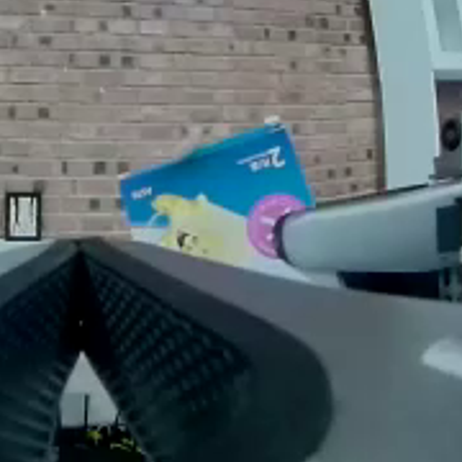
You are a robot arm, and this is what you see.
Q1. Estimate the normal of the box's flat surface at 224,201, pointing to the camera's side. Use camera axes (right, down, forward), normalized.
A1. (0.06, 0.19, -0.98)

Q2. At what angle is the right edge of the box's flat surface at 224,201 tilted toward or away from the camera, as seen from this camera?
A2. Away by 2 deg

